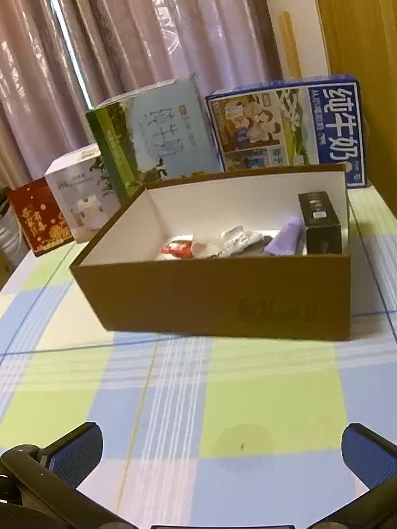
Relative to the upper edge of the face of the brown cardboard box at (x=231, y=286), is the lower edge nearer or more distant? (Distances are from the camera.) more distant
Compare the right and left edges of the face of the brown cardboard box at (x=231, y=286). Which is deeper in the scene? left
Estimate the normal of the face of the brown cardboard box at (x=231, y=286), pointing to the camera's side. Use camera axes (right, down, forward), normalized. x=-0.30, y=0.61, z=-0.74
